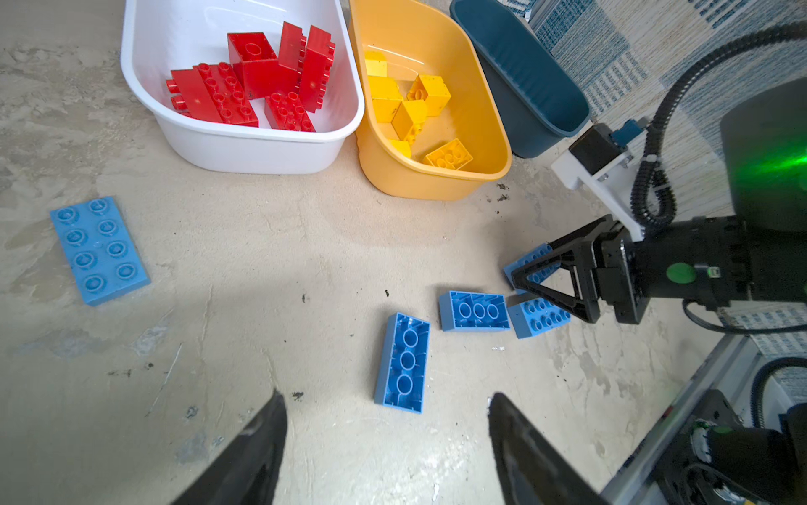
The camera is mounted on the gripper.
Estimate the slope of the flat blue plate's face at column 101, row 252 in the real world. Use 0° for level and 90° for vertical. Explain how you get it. Normal (right, down, forward): x=0.42, y=-0.38, z=-0.82
Up: x=0.42, y=-0.38, z=-0.83
Result: 1°
